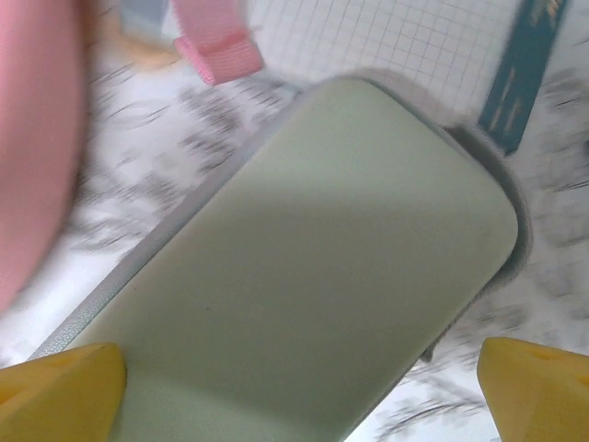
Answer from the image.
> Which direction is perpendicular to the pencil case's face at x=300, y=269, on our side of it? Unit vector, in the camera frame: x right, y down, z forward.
(0.08, -0.09, -0.99)
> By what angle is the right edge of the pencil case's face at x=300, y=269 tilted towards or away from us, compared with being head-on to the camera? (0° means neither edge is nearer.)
away by 6°
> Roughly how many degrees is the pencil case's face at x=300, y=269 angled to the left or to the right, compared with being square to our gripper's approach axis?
right by 6°
